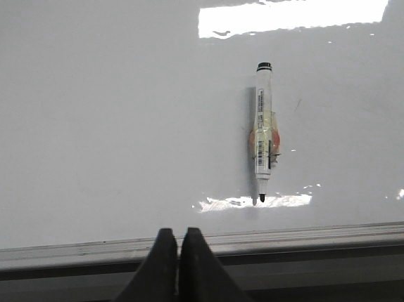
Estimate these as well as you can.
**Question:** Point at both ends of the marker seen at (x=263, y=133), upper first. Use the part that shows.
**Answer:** (x=263, y=63) and (x=263, y=201)

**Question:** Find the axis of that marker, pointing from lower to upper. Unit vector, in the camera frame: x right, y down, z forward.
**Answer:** [0.03, -0.99, 0.17]

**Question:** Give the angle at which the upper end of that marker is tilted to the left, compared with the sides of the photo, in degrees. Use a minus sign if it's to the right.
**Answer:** 0

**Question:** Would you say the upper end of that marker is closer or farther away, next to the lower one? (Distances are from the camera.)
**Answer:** farther away

